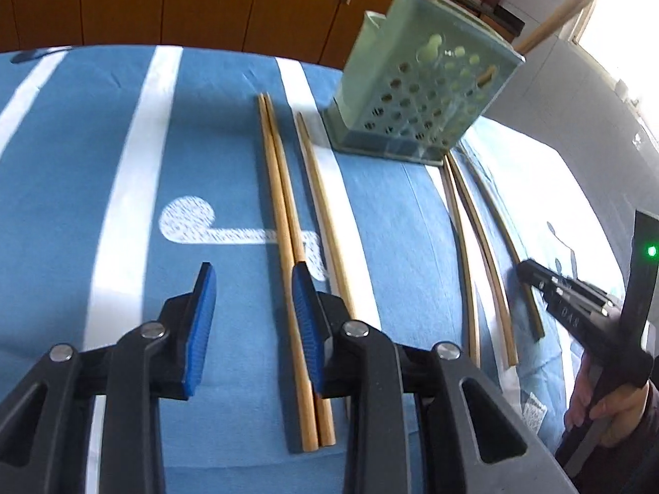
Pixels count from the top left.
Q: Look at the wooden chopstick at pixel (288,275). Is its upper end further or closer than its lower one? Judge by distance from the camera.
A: further
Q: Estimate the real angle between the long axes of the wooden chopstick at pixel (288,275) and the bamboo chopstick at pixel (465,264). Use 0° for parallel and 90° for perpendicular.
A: 19°
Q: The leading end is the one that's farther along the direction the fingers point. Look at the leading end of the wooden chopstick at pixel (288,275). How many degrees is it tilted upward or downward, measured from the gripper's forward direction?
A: upward by 38°
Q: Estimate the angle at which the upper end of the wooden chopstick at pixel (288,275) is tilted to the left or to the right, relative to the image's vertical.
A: to the left by 8°
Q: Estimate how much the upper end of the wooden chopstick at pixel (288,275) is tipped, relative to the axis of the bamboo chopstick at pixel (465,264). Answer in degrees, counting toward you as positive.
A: 6
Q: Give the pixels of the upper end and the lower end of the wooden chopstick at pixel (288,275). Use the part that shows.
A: (261,95) and (308,451)
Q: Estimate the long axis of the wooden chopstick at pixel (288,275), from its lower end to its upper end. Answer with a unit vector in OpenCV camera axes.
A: x=-0.20, y=-0.89, z=0.42
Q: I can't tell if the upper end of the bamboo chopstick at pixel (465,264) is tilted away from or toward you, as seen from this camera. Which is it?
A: away from me
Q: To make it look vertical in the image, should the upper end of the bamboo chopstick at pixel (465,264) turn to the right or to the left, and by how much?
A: turn it to the right by 8°
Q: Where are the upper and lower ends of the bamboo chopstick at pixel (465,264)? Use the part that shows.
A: (443,161) and (473,368)
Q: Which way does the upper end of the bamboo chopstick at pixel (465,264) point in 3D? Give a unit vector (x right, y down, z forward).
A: x=0.10, y=-0.82, z=0.56
